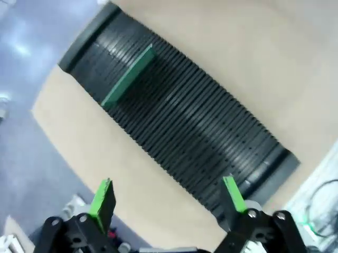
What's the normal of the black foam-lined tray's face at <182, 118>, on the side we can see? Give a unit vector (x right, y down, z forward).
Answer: [-0.20, 0.01, -0.98]
